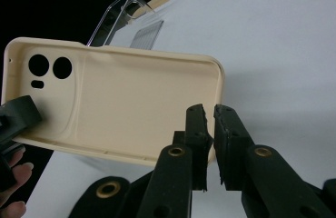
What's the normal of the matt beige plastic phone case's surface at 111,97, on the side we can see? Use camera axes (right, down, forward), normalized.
x=-0.21, y=0.03, z=-0.98
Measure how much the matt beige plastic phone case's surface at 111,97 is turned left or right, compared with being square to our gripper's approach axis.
6 degrees left
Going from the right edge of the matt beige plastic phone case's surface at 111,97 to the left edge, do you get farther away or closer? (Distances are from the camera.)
farther away
